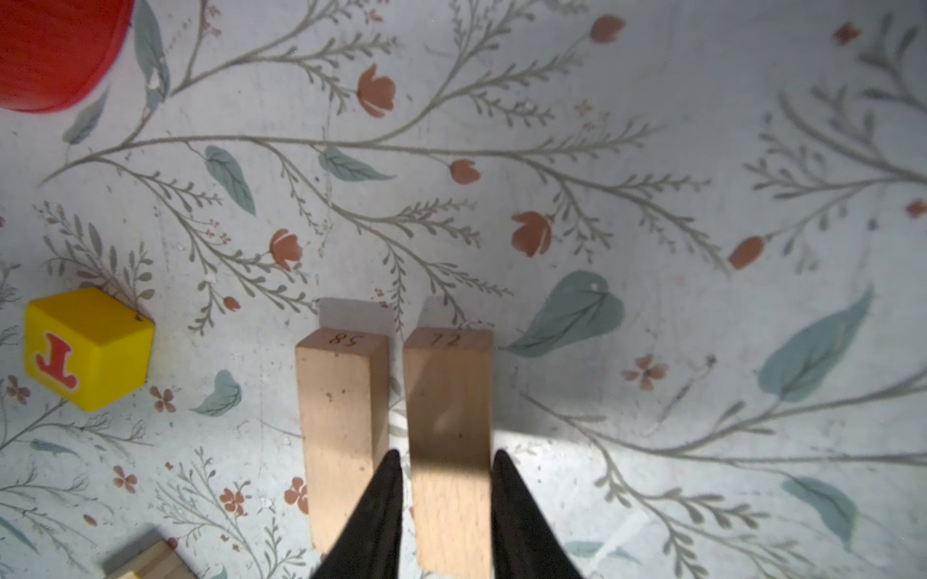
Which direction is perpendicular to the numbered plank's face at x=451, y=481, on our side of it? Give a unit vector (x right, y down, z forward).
(-0.14, 0.24, -0.96)
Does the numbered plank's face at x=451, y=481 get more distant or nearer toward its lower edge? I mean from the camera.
More distant
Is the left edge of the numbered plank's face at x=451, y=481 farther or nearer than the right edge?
Farther
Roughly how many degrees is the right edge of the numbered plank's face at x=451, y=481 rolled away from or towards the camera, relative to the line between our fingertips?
11° towards
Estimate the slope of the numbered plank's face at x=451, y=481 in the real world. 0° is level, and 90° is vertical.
2°
